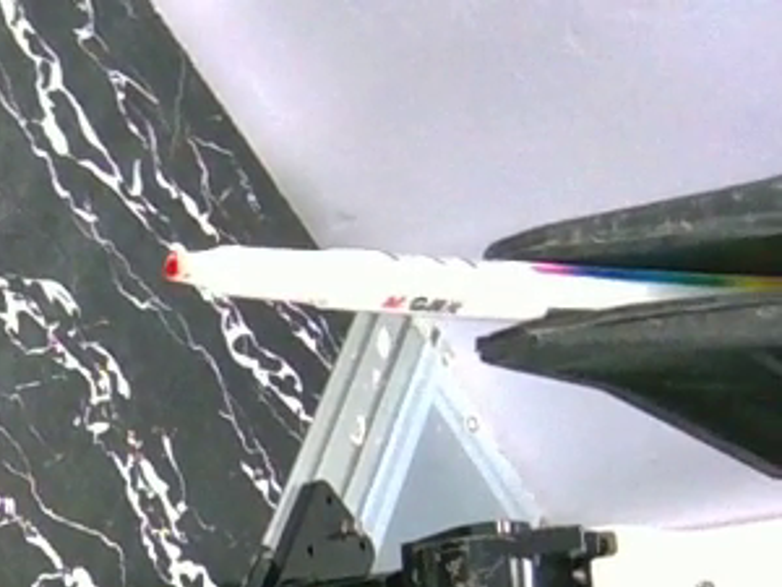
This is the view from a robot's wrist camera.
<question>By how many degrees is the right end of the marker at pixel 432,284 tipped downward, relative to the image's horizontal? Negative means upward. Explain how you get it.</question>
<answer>Ends: right 778,293; left 164,273
Result: 2</answer>
